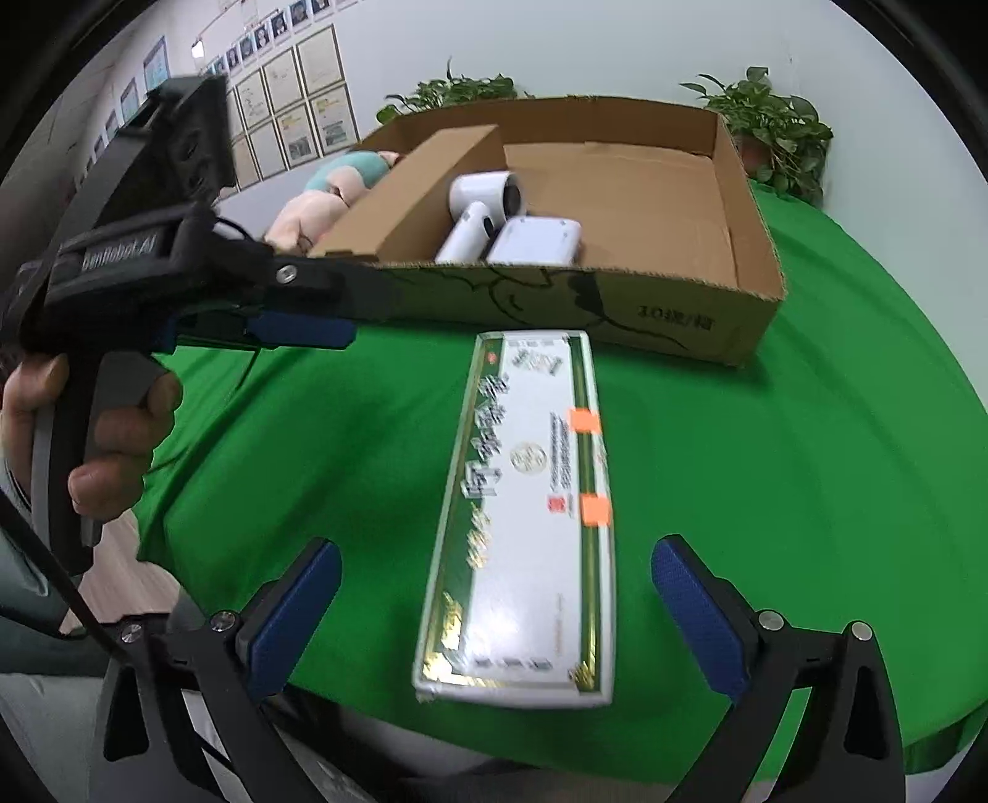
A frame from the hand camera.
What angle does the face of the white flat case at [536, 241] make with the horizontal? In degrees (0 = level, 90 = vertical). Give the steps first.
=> Normal (right, down, forward): x=-0.20, y=-0.42, z=-0.89
Up: x=-0.13, y=-0.68, z=-0.72
Result: 18°.
